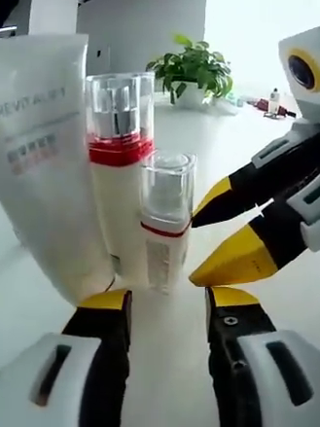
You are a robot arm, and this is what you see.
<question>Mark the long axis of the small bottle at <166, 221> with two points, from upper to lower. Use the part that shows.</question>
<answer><167, 150> and <165, 292></answer>
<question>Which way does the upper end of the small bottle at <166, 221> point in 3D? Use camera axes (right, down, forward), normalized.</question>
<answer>(-0.01, -0.83, -0.56)</answer>
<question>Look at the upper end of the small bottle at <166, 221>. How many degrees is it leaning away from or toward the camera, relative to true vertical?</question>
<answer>Away from the camera by 6 degrees</answer>
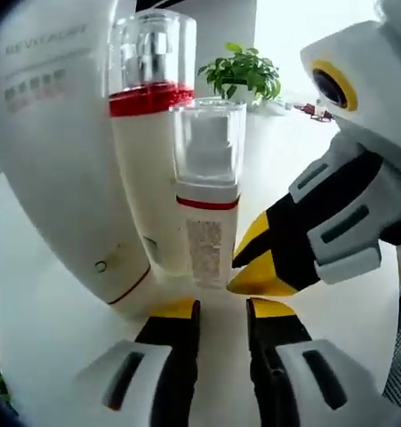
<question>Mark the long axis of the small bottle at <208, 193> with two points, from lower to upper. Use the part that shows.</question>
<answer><213, 288> and <207, 98></answer>
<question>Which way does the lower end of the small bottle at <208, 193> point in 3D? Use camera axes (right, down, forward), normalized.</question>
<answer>(0.06, 0.80, 0.59)</answer>
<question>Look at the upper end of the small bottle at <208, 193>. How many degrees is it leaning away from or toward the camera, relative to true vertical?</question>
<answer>Away from the camera by 4 degrees</answer>
